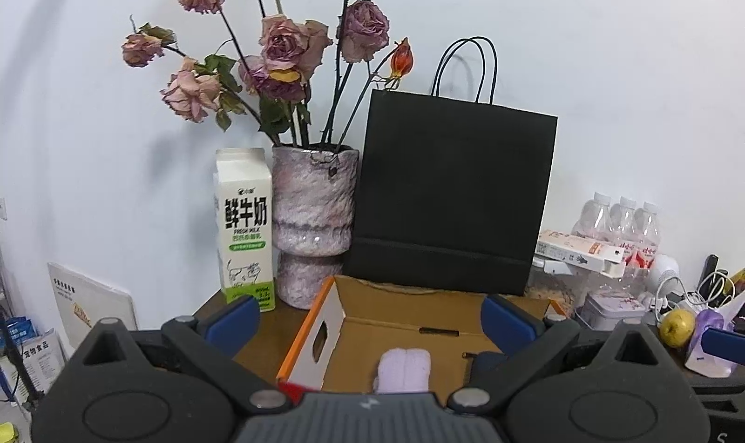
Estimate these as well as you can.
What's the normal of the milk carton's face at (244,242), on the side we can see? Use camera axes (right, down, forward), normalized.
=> [0.51, 0.28, -0.82]
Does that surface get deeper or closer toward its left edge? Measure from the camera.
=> closer
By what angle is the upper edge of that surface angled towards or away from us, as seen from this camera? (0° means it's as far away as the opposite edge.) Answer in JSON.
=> {"direction": "towards", "degrees": 20}
